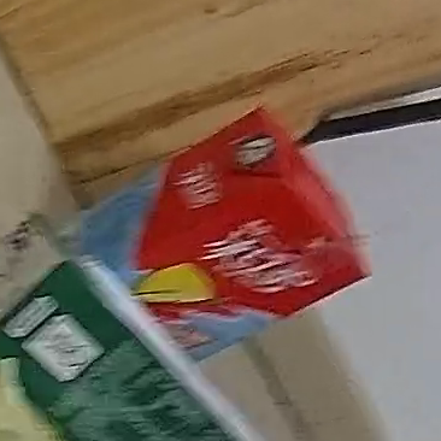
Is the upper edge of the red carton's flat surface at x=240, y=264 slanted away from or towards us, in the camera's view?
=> towards us
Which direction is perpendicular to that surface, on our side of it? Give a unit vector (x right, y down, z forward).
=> x=0.15, y=0.67, z=-0.73
